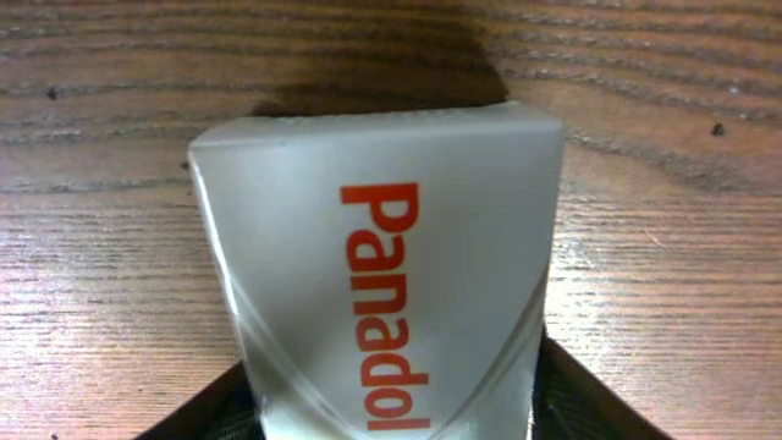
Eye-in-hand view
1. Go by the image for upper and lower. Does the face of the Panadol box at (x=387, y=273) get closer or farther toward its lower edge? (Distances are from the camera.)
farther
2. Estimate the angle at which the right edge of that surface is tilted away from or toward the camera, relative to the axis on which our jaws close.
away from the camera by 2°
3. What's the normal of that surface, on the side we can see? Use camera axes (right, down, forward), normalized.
(0.03, 0.34, -0.94)
